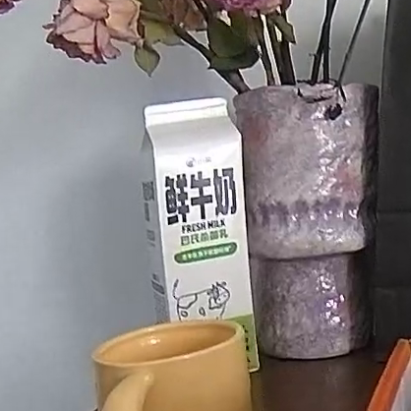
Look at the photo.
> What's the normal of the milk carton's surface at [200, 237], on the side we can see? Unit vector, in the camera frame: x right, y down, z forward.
[0.26, 0.01, -0.97]
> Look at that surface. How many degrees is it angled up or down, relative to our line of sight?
down by 3 deg
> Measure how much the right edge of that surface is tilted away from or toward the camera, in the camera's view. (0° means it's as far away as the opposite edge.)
away by 14 deg
